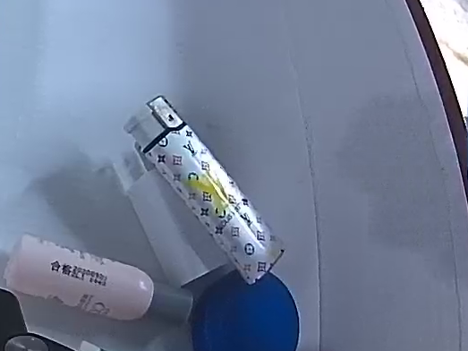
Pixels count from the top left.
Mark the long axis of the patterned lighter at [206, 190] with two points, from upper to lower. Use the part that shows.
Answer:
[139, 111] and [270, 270]
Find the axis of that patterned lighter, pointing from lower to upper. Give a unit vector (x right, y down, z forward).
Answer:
x=-0.66, y=-0.75, z=-0.06
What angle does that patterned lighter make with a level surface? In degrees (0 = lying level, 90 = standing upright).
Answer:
1°
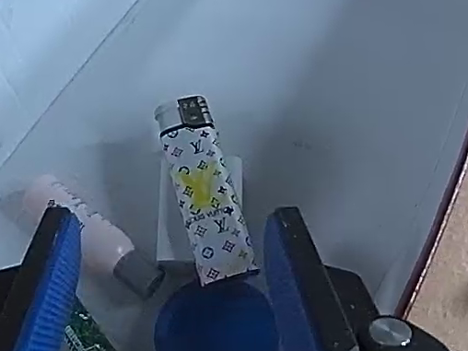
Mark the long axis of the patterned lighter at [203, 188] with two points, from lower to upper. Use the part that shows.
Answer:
[229, 278] and [177, 99]
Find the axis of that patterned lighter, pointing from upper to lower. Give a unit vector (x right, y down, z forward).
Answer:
x=0.29, y=0.88, z=-0.37
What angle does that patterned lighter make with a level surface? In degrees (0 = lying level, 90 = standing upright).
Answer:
2°
